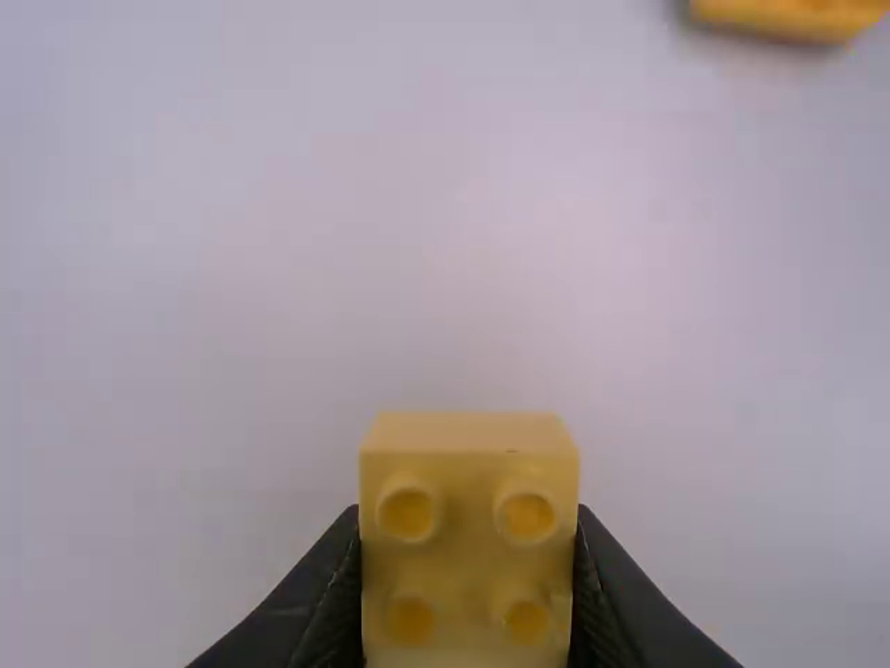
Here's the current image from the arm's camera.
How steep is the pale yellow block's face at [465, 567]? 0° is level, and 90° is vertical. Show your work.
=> Normal (right, down, forward): x=-0.05, y=0.06, z=-1.00
Up: x=-0.10, y=0.05, z=-0.99
Result: 3 deg.
